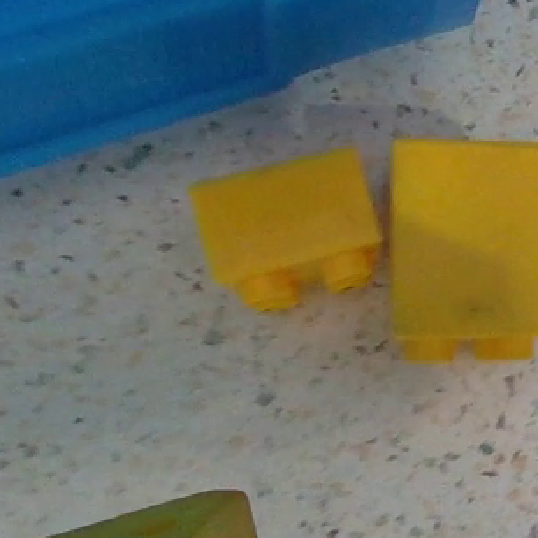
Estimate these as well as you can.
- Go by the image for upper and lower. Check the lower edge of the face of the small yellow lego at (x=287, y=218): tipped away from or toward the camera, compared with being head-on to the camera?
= toward
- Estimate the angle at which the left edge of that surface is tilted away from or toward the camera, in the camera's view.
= 5° away
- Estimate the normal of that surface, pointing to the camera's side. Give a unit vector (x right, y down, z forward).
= (-0.12, -0.07, -0.99)
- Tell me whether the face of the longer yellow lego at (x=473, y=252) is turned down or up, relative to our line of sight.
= up
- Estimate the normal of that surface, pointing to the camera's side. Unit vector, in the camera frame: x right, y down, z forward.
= (-0.11, -0.12, -0.99)
